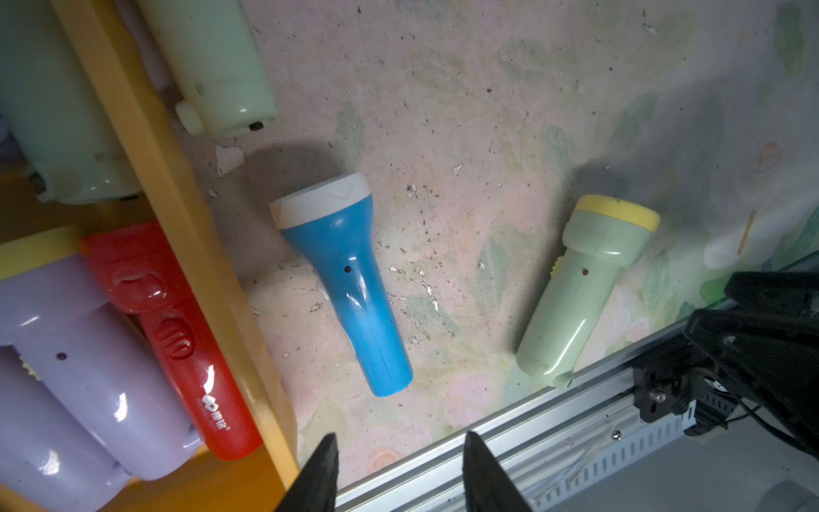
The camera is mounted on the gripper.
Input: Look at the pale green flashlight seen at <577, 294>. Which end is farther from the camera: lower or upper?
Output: Lower
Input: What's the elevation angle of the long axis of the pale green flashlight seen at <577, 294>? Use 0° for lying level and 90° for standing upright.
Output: 7 degrees
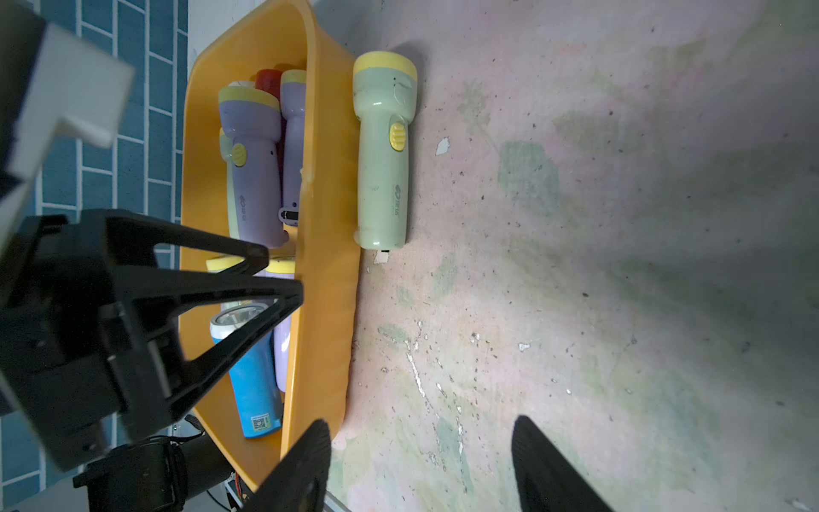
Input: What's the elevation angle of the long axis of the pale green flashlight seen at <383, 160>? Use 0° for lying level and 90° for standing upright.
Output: 4 degrees
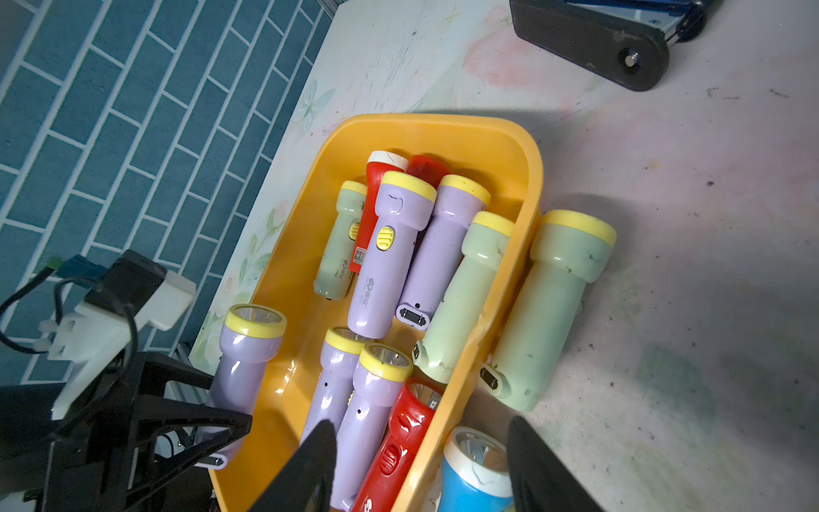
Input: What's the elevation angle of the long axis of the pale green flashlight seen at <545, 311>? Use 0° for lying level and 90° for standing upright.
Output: 4 degrees
